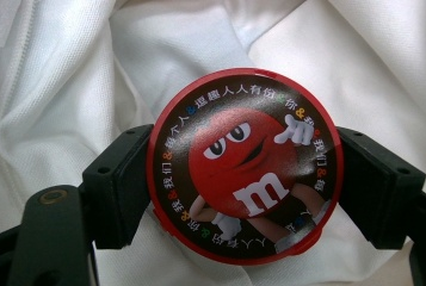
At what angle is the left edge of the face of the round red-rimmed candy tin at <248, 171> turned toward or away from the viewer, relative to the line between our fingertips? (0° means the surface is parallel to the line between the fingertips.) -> 0 degrees.
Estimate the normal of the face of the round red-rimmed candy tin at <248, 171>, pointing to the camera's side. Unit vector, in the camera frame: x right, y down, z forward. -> x=-0.05, y=-0.06, z=-1.00
